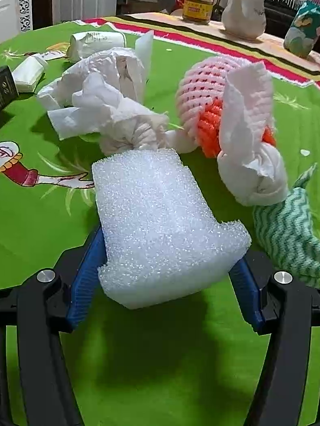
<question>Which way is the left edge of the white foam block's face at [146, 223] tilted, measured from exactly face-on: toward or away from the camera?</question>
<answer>away</answer>
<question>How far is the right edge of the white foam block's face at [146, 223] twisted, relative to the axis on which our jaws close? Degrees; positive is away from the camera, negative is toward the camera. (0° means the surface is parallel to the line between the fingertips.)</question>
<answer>-6</answer>
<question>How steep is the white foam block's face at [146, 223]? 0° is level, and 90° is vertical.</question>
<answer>13 deg</answer>
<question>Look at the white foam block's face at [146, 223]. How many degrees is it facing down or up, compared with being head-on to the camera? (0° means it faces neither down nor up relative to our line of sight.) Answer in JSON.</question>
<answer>{"direction": "up", "degrees": 36}</answer>
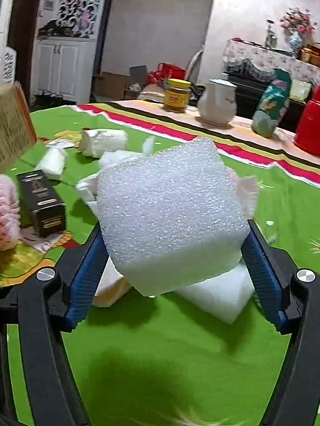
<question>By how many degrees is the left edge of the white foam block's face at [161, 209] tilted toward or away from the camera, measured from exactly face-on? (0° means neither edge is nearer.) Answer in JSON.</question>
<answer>{"direction": "away", "degrees": 8}</answer>
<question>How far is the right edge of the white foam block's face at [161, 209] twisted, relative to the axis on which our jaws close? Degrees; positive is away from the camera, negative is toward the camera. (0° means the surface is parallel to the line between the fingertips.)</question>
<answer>-5</answer>
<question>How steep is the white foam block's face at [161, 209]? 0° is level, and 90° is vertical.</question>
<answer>33 deg</answer>
